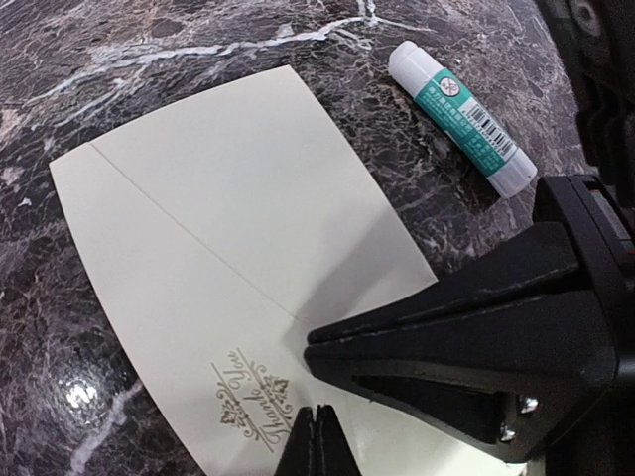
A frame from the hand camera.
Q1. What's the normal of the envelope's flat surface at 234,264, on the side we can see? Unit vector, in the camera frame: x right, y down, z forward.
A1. (0.26, -0.29, -0.92)

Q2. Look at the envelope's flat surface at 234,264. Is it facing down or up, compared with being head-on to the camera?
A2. Up.

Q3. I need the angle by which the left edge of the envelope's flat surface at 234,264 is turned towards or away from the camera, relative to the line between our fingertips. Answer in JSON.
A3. {"direction": "towards", "degrees": 15}

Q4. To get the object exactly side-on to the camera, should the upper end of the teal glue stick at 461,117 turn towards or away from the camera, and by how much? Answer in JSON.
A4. {"turn": "none", "degrees": 0}

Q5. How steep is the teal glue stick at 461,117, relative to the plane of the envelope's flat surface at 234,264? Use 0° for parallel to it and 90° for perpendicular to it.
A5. 2 degrees.

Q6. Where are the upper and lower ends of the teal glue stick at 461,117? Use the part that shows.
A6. 395,50 and 521,190

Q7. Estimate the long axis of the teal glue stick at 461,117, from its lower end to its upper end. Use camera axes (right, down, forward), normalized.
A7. (-0.67, -0.75, 0.02)

